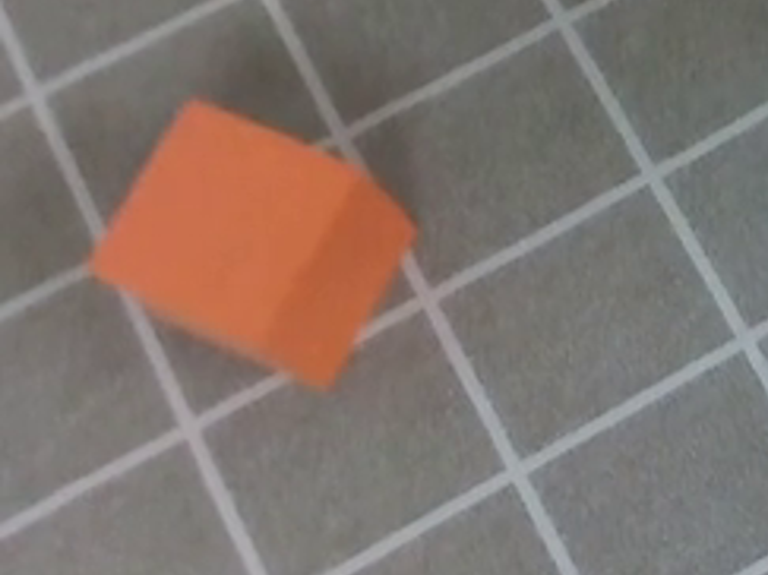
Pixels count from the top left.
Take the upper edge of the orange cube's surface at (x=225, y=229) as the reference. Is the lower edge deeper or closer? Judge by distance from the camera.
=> closer
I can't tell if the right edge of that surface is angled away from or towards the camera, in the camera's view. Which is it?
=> towards
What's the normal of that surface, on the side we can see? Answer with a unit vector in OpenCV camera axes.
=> (-0.30, -0.29, -0.91)
